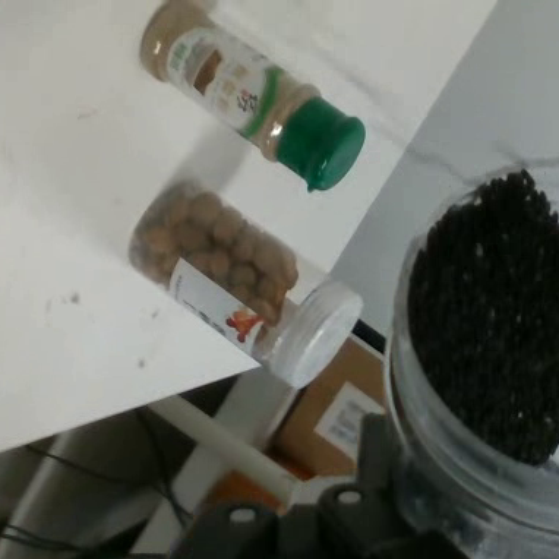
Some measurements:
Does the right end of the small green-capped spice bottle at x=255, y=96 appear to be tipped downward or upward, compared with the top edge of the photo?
Down
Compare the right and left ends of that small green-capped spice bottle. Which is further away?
Left
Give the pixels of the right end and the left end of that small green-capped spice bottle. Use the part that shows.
x=349, y=168 and x=152, y=18
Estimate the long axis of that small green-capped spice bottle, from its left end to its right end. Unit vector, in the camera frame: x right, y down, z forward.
[0.75, 0.59, -0.29]
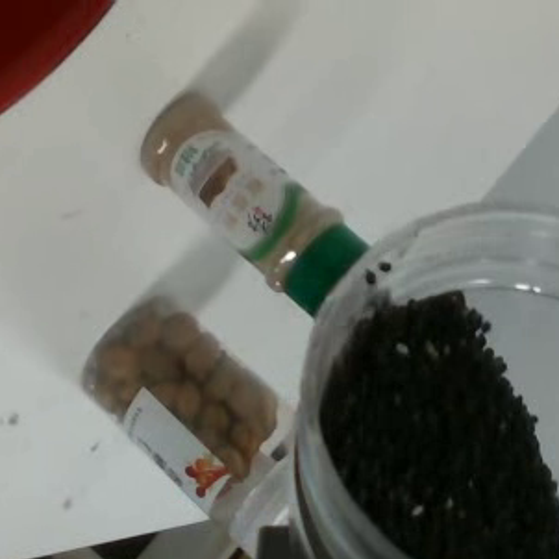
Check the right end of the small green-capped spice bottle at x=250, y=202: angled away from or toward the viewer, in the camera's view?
Toward
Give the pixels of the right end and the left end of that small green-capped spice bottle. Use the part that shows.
x=341, y=282 and x=156, y=118
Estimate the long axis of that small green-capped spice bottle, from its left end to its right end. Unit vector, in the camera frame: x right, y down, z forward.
[0.70, 0.63, -0.34]
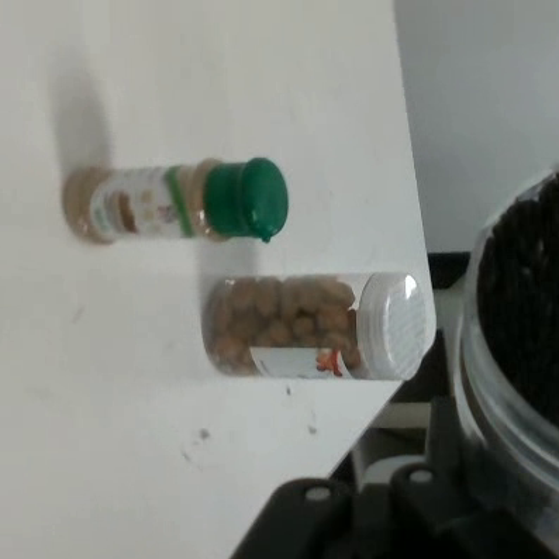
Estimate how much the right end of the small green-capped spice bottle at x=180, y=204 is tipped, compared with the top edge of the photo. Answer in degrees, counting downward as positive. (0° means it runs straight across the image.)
-1
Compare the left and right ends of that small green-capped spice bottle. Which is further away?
Left
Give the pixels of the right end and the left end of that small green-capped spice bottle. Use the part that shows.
x=288, y=202 and x=63, y=207
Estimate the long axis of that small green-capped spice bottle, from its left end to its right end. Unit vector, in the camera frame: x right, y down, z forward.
[0.88, -0.01, -0.48]
